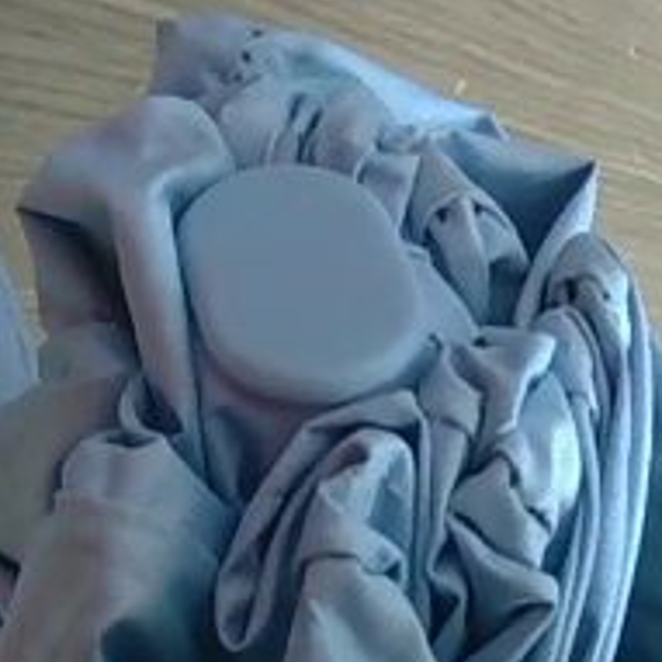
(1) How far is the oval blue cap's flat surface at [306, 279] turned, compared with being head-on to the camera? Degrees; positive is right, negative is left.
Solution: 6
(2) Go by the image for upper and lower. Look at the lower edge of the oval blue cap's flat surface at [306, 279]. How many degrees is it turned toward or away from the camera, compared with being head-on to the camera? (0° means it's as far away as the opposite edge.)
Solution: 37 degrees toward.
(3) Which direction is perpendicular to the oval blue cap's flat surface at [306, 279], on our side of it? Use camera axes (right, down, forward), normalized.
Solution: (0.09, -0.57, -0.82)
